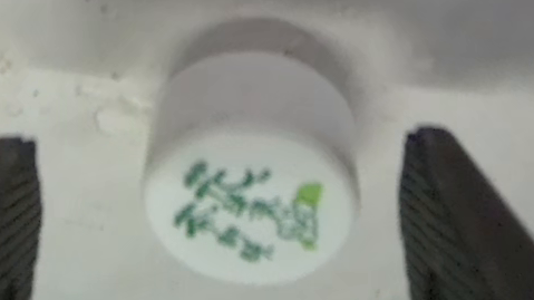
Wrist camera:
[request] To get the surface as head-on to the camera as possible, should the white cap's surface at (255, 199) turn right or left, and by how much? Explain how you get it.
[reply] Normal (right, down, forward): x=0.00, y=0.73, z=-0.68
Result: turn it right by 2°
